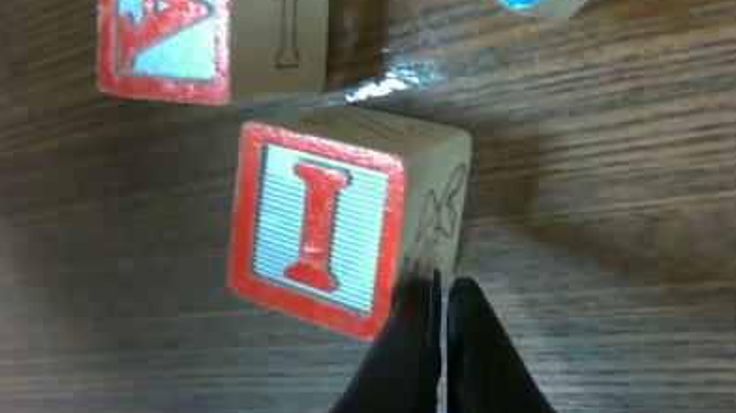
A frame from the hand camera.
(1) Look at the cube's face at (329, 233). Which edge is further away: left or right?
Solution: The left edge.
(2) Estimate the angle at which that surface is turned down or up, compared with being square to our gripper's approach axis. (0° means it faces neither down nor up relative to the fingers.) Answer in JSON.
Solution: {"direction": "up", "degrees": 22}
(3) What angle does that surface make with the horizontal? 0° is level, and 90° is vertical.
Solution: 1 deg.
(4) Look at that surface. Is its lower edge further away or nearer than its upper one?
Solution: Further away.
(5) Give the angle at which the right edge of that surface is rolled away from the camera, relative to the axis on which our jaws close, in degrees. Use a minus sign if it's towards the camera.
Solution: -20
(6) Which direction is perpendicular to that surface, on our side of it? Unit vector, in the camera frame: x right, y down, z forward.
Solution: x=-0.46, y=0.22, z=-0.86
